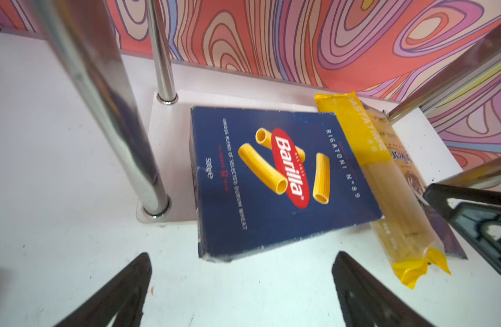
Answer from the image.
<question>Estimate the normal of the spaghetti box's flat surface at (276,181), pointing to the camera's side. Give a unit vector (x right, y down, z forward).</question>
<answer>(0.35, -0.46, -0.82)</answer>
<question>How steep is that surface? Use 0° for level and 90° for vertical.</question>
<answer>3°</answer>
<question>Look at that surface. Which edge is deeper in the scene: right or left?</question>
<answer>The right edge</answer>
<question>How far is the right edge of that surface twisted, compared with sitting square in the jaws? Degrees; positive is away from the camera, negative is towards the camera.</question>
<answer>17</answer>
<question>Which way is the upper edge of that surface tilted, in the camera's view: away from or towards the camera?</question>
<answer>Away from the camera</answer>
